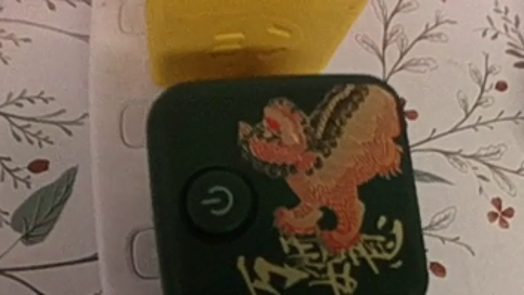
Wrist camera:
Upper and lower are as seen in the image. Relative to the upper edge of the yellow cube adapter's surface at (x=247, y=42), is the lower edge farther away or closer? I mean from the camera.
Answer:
farther away
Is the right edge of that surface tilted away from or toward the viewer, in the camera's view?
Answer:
away from the viewer
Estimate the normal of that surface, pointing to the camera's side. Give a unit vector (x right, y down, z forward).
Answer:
[0.15, 0.94, -0.32]
